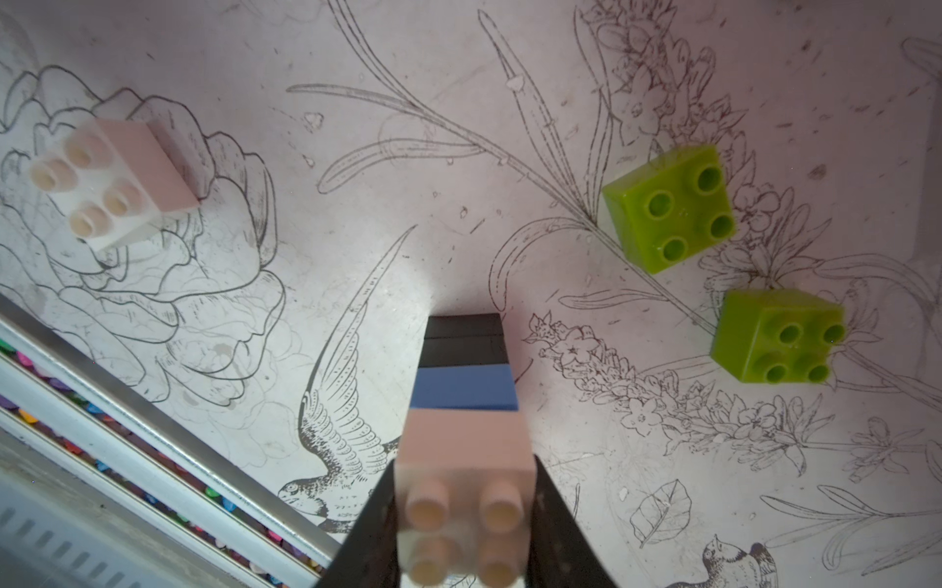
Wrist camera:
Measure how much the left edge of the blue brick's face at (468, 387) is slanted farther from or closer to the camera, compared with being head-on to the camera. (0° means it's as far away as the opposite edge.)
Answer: 3 degrees closer.
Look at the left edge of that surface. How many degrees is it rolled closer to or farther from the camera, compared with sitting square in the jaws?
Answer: 1 degree closer.
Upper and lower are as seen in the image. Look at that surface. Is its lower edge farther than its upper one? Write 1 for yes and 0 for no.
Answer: 0
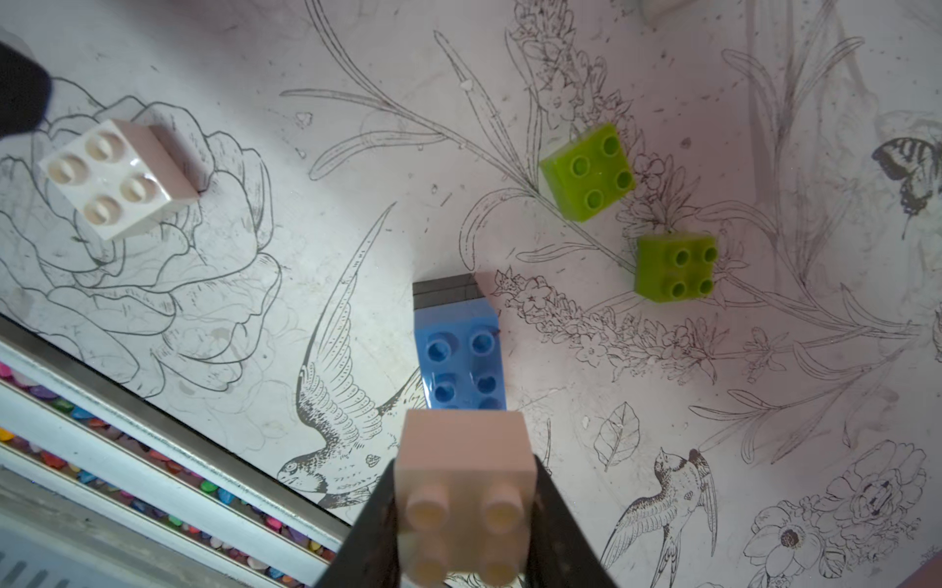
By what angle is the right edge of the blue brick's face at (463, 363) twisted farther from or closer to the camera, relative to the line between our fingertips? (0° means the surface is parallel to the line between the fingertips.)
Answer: 7 degrees farther.
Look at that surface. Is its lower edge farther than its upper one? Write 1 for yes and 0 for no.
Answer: 1
